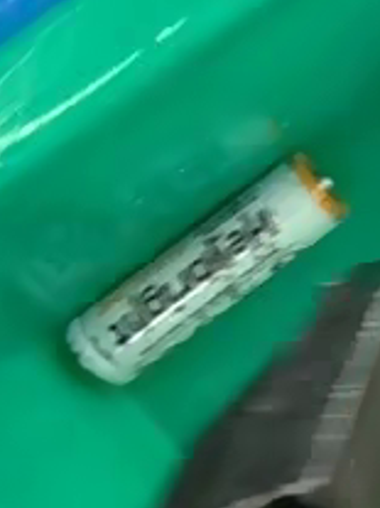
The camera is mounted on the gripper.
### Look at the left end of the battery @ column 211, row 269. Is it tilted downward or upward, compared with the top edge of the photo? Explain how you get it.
Ends: left column 83, row 364; right column 329, row 182
Result: down

